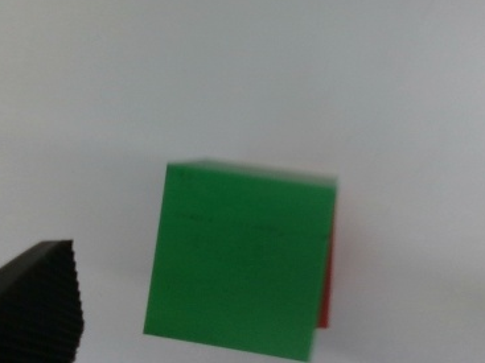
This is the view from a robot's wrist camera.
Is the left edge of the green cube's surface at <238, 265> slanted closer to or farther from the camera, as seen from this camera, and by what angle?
farther by 5 deg

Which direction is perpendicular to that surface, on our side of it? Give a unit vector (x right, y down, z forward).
x=-0.09, y=0.03, z=-1.00

